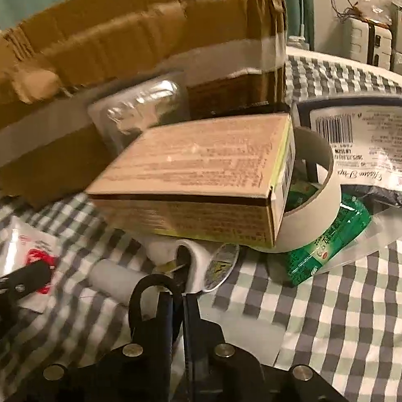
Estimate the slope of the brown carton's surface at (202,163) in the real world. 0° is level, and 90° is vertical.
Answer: 12 deg
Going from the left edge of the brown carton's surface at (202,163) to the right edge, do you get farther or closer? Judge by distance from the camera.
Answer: Closer
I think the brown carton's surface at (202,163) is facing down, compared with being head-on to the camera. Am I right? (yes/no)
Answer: No
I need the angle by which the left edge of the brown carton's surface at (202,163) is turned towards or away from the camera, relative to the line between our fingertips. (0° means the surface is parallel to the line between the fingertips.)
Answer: Away by 21 deg
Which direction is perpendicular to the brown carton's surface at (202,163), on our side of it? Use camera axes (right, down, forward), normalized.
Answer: [-0.30, -0.73, -0.61]
